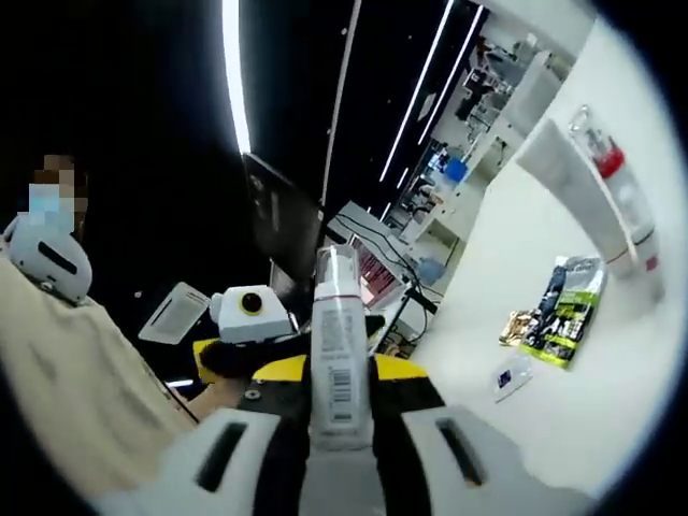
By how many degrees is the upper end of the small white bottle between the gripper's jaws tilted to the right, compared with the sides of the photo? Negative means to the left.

-2

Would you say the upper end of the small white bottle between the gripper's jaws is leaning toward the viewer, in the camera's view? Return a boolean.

false

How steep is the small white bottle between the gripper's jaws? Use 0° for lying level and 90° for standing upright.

36°

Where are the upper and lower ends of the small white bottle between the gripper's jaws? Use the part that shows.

(336, 245) and (344, 449)

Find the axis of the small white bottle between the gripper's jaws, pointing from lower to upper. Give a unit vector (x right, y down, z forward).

(-0.05, -0.76, 0.65)

